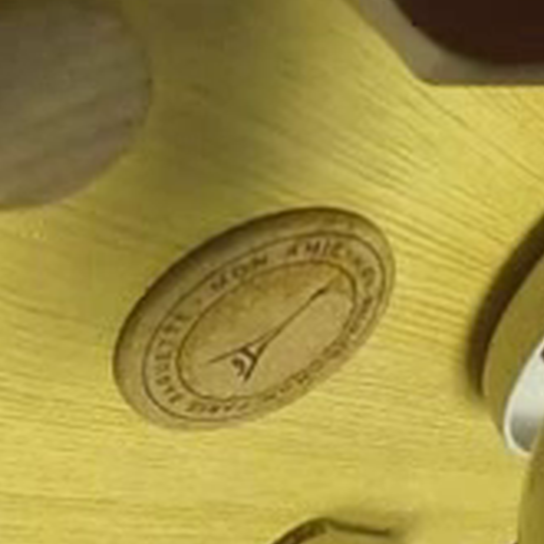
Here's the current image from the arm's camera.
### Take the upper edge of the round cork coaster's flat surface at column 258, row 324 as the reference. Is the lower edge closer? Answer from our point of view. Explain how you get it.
Normal (right, down, forward): [0.53, 0.59, -0.61]
Result: No

